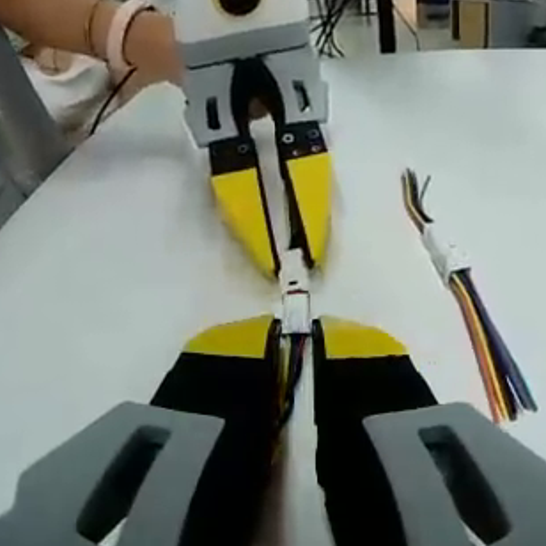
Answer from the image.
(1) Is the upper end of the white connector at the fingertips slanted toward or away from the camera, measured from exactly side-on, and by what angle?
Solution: 46° away
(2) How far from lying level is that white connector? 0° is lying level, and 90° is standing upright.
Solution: 0°
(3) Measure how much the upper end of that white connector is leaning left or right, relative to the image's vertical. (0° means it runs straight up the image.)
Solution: 4° left
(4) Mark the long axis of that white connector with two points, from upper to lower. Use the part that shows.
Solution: (291, 249) and (297, 334)
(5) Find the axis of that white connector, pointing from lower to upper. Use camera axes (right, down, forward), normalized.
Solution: [0.00, -0.66, 0.75]
